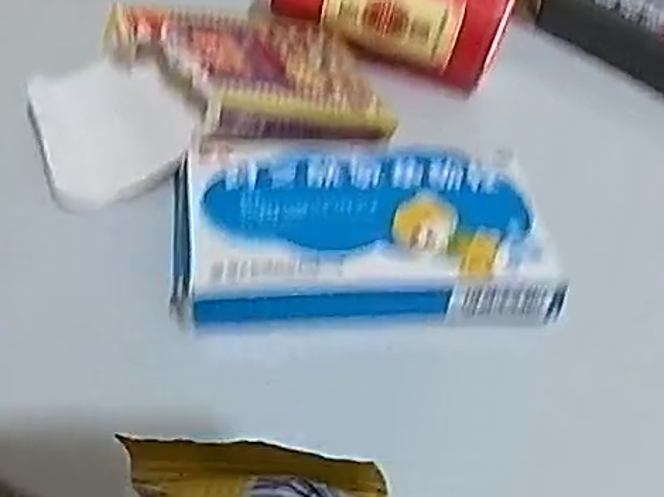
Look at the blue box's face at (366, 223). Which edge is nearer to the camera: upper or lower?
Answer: Lower
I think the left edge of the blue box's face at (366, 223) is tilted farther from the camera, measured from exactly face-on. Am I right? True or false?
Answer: False
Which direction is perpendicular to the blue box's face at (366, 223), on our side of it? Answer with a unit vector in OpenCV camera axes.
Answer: [0.08, -0.66, -0.74]
